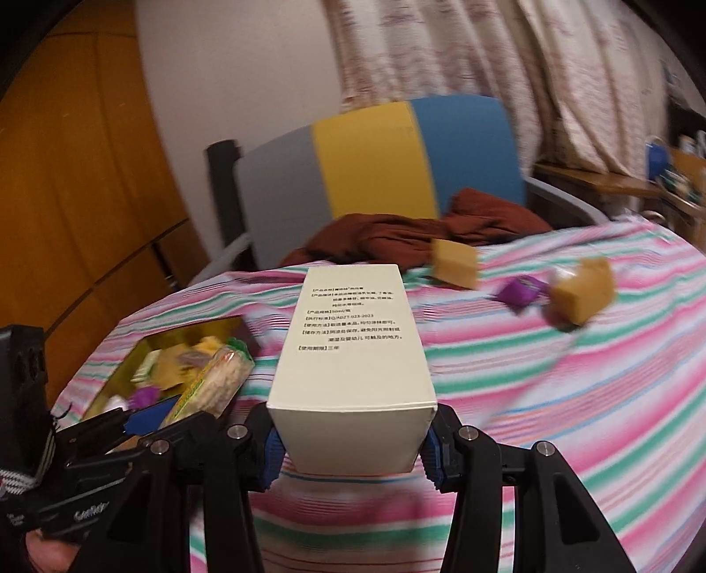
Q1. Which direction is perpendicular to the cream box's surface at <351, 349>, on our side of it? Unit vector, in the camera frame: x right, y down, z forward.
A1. x=-0.03, y=-0.86, z=-0.51

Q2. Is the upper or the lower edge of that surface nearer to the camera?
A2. Lower.

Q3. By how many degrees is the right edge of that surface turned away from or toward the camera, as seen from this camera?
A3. Toward by 2°.

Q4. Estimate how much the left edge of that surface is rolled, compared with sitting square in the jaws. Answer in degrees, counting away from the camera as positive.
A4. 2

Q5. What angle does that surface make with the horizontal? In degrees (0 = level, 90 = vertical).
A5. 13°.

